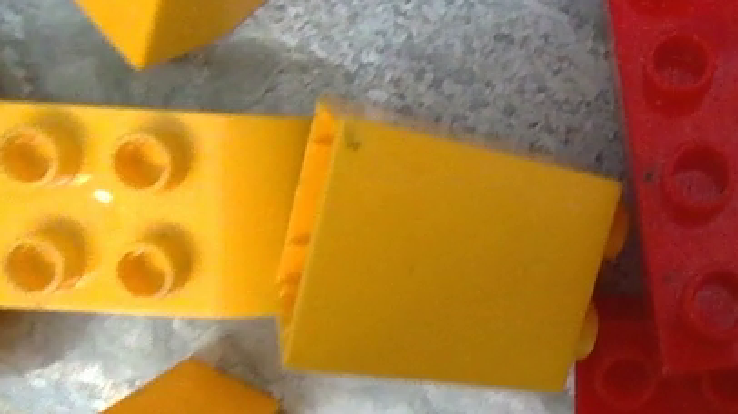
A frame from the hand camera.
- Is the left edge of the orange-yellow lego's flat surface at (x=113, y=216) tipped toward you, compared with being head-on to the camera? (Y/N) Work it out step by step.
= Normal (right, down, forward): [-0.25, 0.10, -0.96]
Result: N
